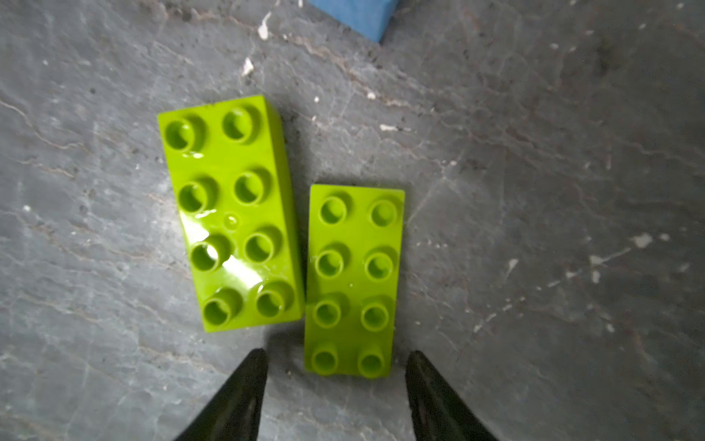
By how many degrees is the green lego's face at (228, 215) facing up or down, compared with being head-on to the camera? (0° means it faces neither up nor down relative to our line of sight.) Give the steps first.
Normal (right, down, forward): x=0.06, y=0.14, z=-0.99
Result: 8 deg down
